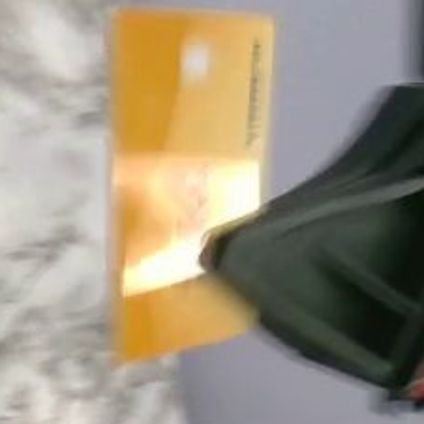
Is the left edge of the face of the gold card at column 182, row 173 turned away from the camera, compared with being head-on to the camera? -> no
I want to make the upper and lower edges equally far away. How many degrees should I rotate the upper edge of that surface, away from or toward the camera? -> turn it 6 degrees away from the camera
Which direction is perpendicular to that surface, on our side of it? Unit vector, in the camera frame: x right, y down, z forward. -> x=0.67, y=0.12, z=-0.73
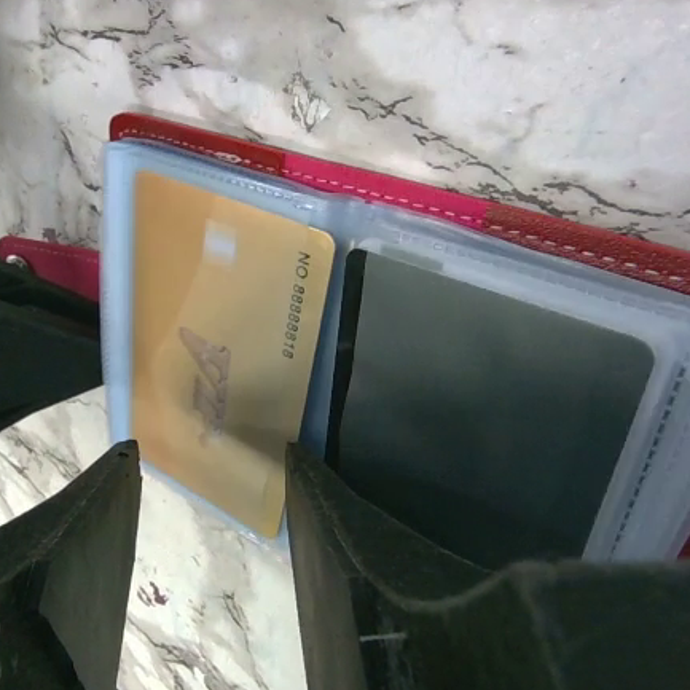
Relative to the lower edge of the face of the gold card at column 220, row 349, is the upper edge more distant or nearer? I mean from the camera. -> nearer
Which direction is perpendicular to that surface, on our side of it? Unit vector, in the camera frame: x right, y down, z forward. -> x=-0.52, y=0.31, z=-0.80
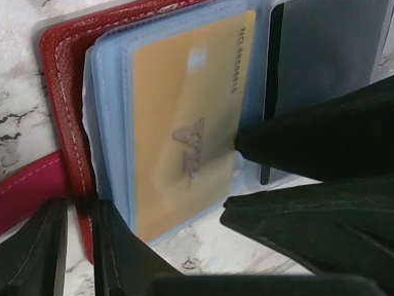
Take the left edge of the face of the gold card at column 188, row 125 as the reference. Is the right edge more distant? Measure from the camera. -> yes
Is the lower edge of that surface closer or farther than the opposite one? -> farther
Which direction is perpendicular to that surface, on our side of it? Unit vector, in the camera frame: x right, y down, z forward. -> x=0.67, y=0.45, z=-0.59
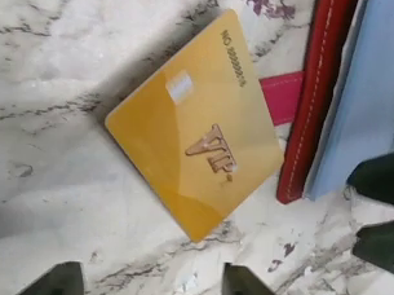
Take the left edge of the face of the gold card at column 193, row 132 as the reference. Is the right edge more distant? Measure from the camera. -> yes
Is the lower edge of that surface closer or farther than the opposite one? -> farther
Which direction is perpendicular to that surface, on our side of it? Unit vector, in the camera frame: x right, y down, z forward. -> x=0.61, y=0.47, z=-0.64
